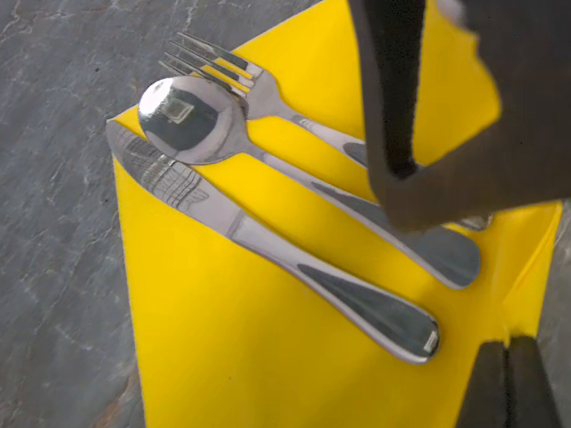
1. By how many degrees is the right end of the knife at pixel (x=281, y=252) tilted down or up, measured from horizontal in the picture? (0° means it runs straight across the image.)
Down by 33°
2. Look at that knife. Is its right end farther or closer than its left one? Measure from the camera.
Closer
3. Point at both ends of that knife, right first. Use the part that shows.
(x=435, y=351) and (x=96, y=133)
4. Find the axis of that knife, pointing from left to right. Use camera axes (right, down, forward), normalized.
x=0.69, y=0.44, z=-0.57
